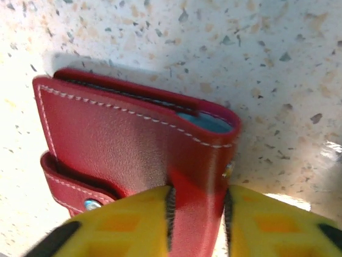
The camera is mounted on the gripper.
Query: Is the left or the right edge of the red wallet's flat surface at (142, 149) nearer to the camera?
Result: The right edge
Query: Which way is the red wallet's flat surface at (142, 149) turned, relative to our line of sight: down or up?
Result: Down
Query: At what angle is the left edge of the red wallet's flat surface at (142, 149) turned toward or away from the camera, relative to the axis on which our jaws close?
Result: 18° away from the camera
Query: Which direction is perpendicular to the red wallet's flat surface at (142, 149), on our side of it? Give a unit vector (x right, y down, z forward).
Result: x=-0.41, y=0.49, z=-0.77
